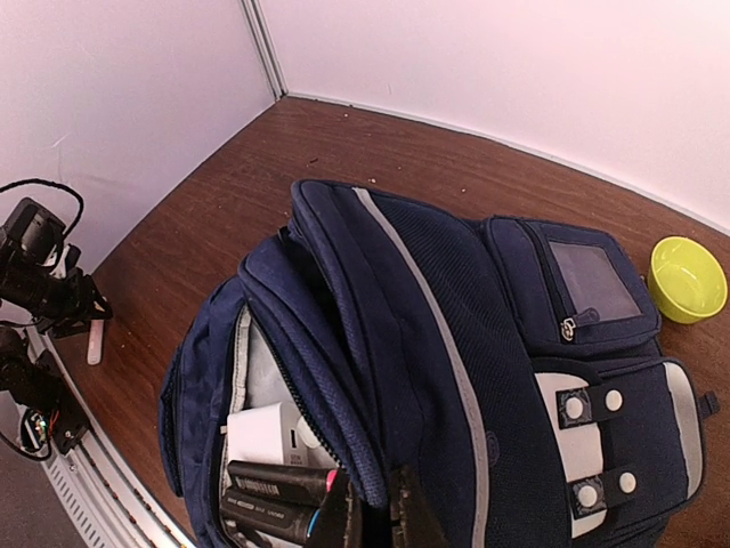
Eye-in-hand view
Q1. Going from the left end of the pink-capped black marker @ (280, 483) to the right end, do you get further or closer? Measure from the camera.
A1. closer

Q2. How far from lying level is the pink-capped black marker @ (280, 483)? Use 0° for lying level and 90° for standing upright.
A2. 15 degrees

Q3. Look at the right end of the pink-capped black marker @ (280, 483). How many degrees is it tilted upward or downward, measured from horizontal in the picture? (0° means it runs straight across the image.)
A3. 10 degrees down

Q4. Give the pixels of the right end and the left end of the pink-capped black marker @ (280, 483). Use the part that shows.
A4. (335, 491) and (227, 473)

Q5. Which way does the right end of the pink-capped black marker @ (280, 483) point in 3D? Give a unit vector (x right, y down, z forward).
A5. [0.90, -0.15, -0.40]

